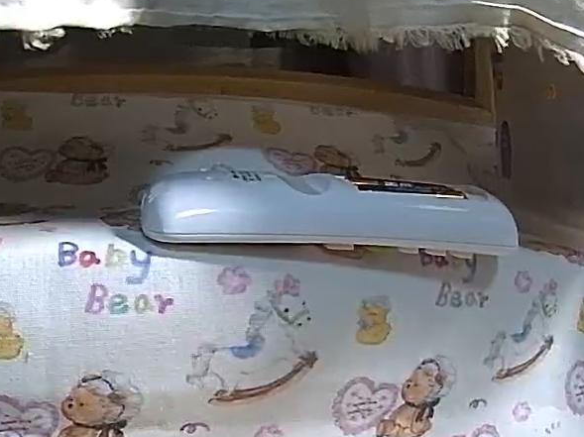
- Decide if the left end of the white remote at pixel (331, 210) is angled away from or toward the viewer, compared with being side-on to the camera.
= Toward the viewer
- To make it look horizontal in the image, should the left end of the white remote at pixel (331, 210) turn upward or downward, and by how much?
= Turn it 4° downward
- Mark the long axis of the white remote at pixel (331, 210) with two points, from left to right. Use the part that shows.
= (140, 202) and (518, 230)
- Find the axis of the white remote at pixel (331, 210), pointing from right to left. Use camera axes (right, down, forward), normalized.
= (-0.98, -0.04, -0.21)
